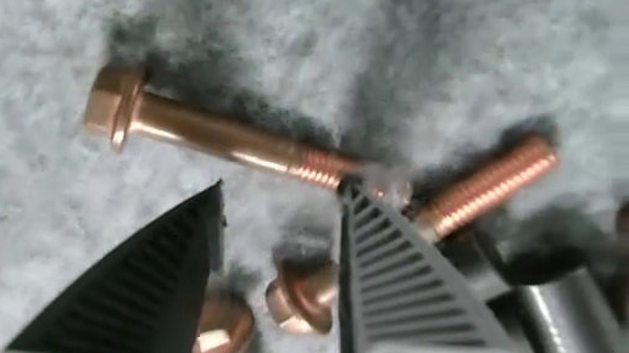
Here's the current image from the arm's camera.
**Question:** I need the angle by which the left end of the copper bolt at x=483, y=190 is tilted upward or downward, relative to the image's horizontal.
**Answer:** 32° down

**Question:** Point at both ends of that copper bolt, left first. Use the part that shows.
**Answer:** x=419, y=230 and x=551, y=147

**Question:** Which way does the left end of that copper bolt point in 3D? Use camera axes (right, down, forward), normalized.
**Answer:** x=-0.76, y=0.57, z=0.31

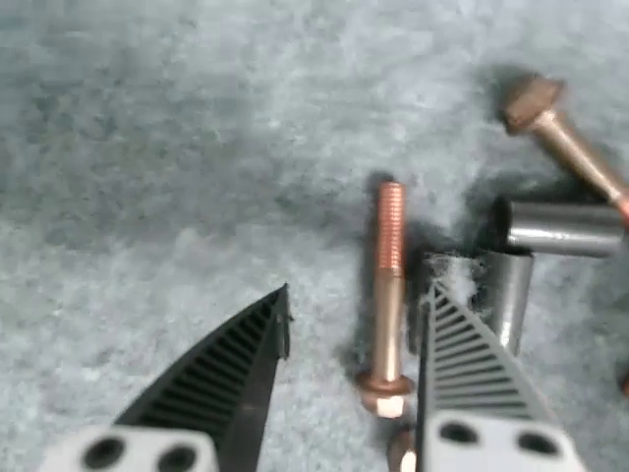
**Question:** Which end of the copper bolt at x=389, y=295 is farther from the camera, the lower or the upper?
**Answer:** lower

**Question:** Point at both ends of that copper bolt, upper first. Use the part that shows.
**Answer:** x=394, y=182 and x=384, y=417

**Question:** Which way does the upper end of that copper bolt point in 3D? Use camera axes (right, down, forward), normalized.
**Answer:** x=0.03, y=-1.00, z=-0.09

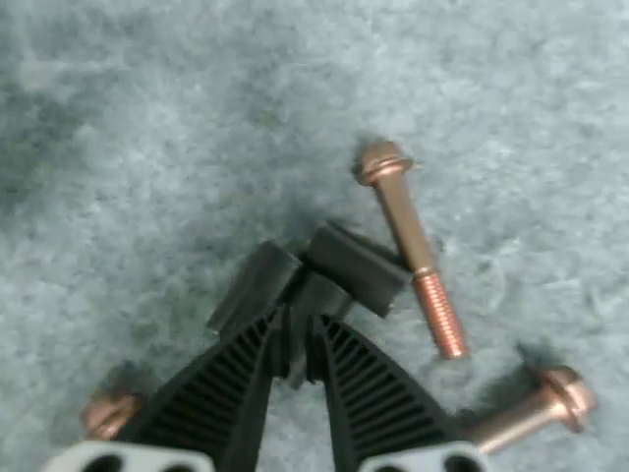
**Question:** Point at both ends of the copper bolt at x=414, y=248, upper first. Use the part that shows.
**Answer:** x=374, y=144 and x=456, y=358

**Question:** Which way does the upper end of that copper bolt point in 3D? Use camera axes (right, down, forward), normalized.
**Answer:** x=-0.31, y=-0.93, z=0.20

